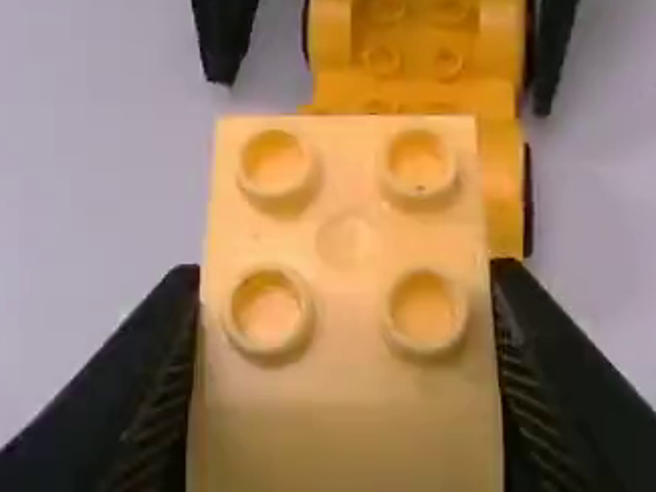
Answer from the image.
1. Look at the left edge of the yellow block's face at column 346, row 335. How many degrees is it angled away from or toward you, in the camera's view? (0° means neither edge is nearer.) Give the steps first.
Normal (right, down, forward): x=-0.06, y=-0.24, z=-0.97
Result: Away by 2°
